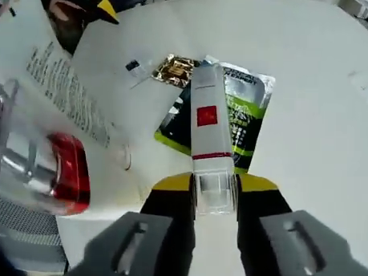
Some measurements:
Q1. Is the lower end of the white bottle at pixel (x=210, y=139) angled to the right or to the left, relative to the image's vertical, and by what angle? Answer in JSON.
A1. {"direction": "right", "degrees": 4}

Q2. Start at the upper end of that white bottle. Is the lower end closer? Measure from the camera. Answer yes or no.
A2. yes

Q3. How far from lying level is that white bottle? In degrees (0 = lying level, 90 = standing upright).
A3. 5 deg

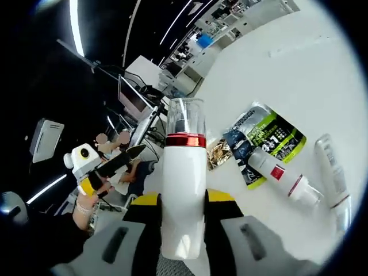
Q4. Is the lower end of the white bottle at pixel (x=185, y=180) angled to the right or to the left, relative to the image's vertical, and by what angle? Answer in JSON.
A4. {"direction": "left", "degrees": 4}

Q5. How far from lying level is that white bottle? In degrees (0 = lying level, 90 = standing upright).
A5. 21 deg

